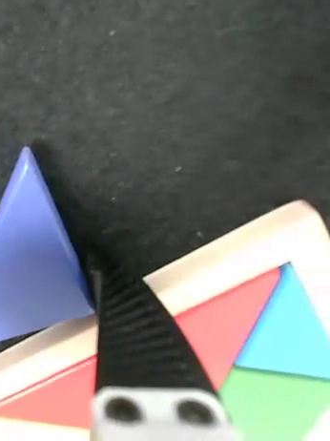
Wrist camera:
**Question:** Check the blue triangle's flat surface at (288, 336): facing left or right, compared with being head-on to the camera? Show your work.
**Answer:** Normal (right, down, forward): x=0.23, y=0.55, z=-0.80
Result: right

